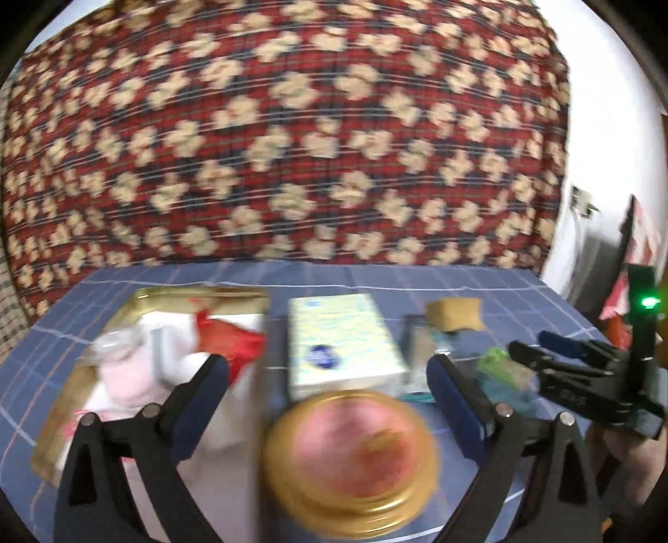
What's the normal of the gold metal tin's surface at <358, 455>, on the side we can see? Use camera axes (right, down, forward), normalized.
(0.05, -0.91, -0.42)

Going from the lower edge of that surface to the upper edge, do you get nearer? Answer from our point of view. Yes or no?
No

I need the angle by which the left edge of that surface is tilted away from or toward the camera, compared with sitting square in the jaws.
2 degrees toward the camera

